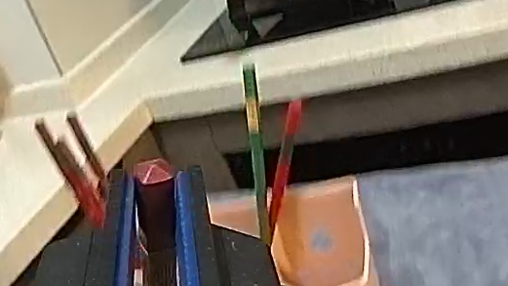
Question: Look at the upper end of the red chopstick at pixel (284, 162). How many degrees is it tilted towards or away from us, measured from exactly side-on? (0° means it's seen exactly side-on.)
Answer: towards by 14 degrees

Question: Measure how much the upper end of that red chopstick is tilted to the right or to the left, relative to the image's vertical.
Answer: right by 12 degrees

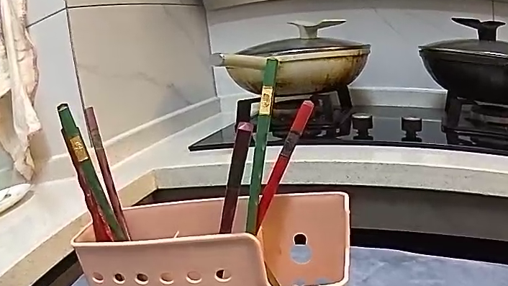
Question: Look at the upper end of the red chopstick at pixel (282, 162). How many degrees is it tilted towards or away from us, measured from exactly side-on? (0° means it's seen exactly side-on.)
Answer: towards by 3 degrees

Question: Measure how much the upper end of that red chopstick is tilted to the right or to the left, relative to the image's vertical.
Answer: right by 24 degrees

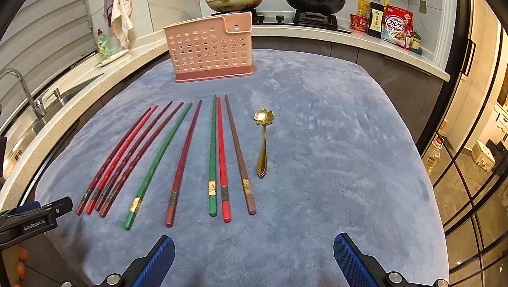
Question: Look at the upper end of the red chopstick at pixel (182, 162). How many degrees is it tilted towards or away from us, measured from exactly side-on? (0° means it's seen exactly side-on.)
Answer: away by 48 degrees

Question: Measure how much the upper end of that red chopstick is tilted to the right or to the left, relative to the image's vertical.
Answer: right by 15 degrees

